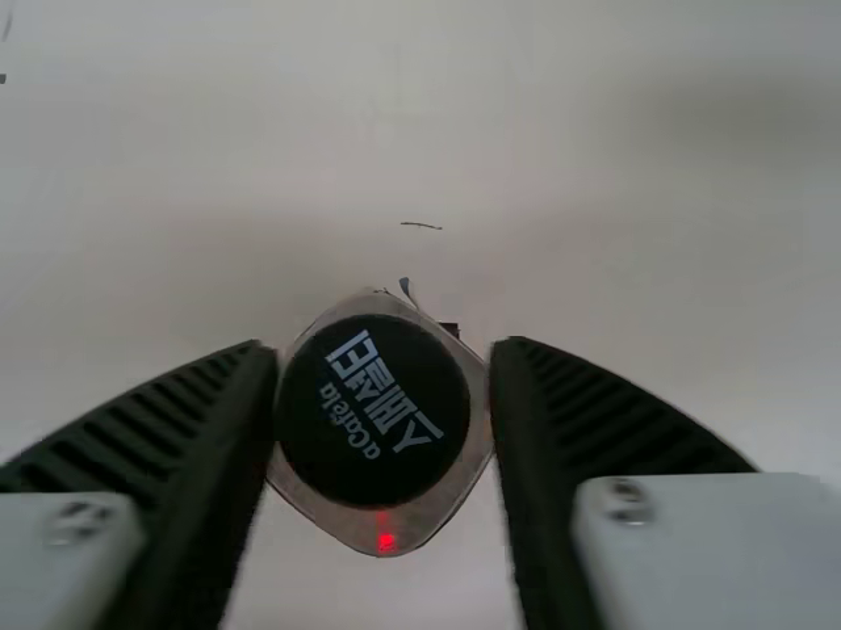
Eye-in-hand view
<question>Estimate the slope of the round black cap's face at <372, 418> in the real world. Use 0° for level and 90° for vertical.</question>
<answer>12 degrees.</answer>
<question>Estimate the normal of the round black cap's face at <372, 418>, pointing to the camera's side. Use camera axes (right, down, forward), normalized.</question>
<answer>[0.02, -0.01, -1.00]</answer>
